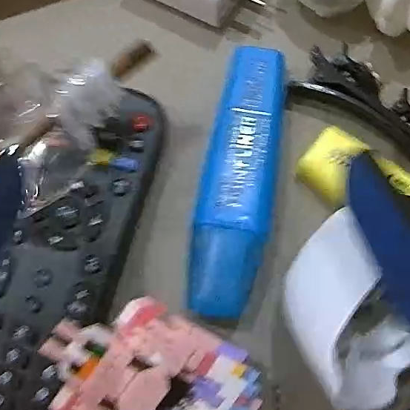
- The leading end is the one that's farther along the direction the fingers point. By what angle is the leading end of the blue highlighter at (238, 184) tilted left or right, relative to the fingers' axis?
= 17 deg right
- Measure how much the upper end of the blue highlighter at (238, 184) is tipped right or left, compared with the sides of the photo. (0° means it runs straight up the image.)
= 12 deg right
